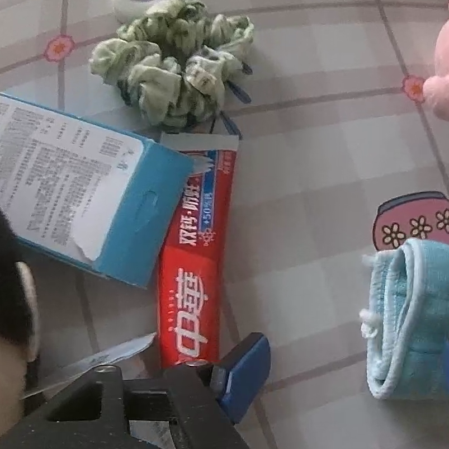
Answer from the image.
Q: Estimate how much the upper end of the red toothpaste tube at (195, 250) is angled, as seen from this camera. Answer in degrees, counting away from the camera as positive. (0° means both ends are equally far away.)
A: 19
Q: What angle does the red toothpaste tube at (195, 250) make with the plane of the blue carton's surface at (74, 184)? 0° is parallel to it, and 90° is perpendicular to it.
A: 7°
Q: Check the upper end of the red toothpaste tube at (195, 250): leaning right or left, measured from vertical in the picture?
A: right
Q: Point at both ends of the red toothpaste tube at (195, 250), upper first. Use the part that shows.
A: (219, 133) and (180, 368)
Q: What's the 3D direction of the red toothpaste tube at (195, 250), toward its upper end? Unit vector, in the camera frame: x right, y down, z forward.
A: (0.15, -0.92, 0.38)
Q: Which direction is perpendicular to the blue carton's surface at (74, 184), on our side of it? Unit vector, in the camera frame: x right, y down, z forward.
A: (0.01, -0.26, -0.97)
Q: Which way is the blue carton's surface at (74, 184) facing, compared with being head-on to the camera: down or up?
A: up
